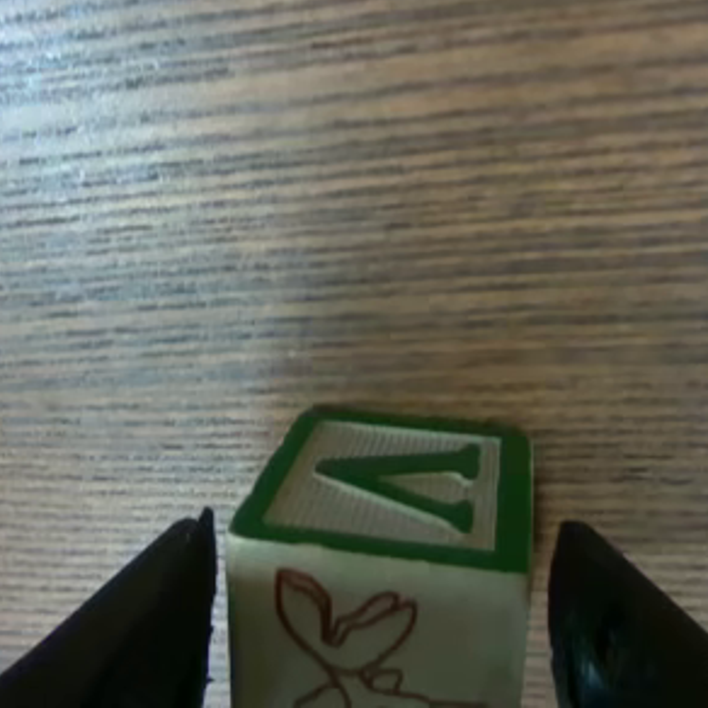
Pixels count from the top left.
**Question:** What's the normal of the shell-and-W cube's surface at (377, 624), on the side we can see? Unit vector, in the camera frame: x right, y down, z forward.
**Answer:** [-0.15, 0.33, -0.93]

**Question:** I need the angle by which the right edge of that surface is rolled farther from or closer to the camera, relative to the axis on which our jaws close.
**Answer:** Closer by 6 degrees

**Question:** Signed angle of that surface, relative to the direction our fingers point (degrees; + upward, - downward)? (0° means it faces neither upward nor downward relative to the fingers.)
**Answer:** 11

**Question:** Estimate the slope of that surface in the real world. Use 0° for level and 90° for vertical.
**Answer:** 4 degrees

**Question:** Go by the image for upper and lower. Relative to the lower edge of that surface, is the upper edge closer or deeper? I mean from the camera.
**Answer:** Closer

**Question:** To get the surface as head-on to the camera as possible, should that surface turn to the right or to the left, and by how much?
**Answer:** Turn it right by 9 degrees

